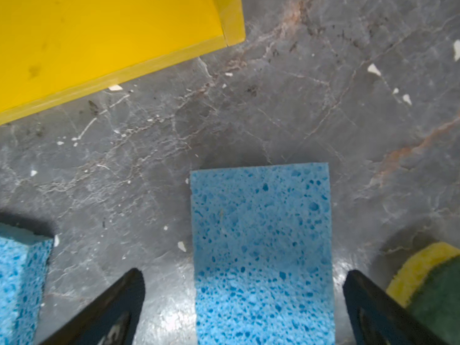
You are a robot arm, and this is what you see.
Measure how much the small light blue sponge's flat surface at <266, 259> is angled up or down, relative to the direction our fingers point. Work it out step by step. Normal (right, down, forward): (-0.16, 0.06, -0.99)
Fingers: (0.05, -0.50, 0.87)
Result: up by 26°
